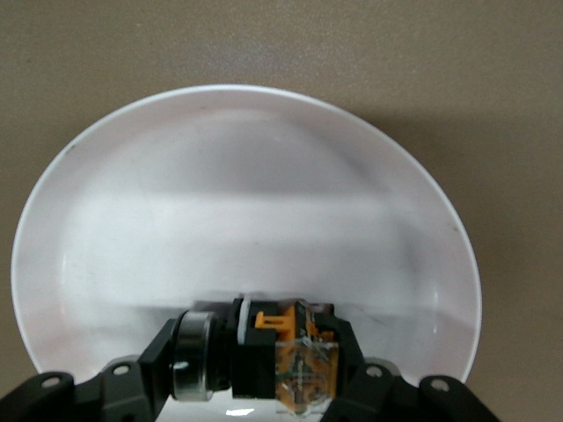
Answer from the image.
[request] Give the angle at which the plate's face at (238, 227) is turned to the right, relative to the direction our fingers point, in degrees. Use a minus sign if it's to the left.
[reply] -5
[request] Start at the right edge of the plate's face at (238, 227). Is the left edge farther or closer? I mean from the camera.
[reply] Farther
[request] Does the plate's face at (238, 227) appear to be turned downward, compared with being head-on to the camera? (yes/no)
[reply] Yes
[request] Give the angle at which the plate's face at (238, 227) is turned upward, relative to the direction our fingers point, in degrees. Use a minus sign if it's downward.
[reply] -11
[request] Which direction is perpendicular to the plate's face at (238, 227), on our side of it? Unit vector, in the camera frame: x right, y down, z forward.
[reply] [-0.07, 0.30, -0.95]
